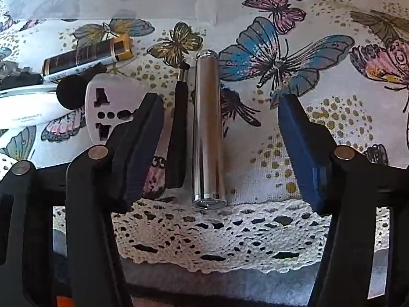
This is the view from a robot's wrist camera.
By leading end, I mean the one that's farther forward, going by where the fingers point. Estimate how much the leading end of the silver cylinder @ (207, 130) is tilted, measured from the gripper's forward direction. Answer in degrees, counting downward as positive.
-22
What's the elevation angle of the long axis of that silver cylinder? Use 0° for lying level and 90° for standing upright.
3 degrees.
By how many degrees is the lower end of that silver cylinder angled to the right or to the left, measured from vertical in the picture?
To the left by 1 degree.
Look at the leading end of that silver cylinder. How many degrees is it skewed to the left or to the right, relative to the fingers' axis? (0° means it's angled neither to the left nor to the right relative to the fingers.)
To the left by 1 degree.
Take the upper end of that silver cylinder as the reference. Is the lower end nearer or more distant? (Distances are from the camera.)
Nearer.
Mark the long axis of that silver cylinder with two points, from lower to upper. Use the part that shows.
(206, 208) and (208, 50)
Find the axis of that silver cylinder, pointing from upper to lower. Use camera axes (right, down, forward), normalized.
(-0.02, 0.88, -0.47)
